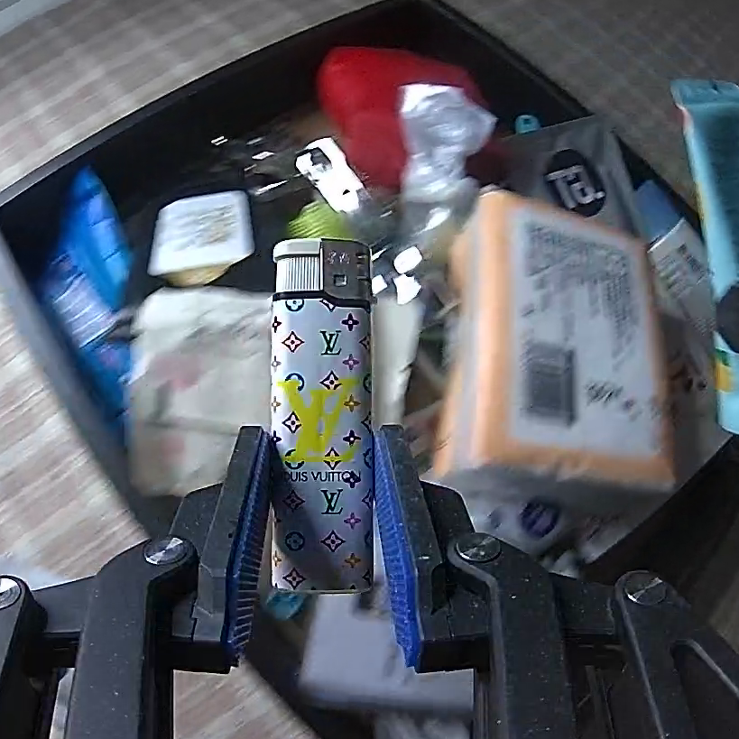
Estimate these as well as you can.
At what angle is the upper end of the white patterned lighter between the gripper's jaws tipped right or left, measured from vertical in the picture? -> right by 1°
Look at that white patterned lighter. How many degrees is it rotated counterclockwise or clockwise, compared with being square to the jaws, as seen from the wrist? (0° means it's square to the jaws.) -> clockwise by 1°
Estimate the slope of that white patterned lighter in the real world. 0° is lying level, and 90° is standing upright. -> 16°
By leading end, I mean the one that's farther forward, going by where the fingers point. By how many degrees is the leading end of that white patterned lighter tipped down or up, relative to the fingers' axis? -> up by 65°
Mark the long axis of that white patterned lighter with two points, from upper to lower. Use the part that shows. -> [324, 239] and [318, 592]
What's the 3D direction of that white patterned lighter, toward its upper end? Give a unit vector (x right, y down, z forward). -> (0.01, -1.00, 0.04)
